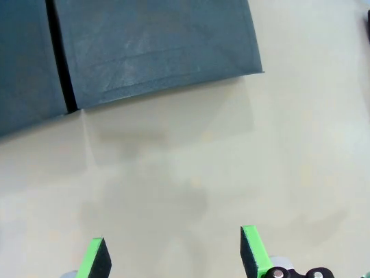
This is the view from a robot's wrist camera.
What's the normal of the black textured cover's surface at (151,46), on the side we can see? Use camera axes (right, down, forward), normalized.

(0.22, 0.12, -0.97)

